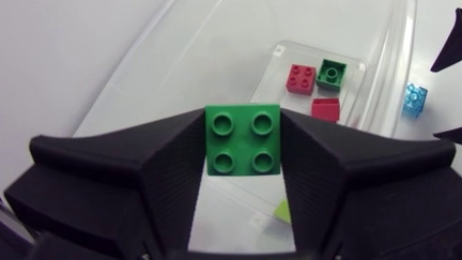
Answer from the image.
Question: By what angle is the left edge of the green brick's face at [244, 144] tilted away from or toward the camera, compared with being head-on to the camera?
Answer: away by 1°

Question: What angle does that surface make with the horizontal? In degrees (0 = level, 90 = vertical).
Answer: 27°

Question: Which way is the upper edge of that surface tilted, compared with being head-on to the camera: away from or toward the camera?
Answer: toward

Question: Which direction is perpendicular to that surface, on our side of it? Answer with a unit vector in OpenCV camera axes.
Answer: (-0.07, 0.10, -0.99)

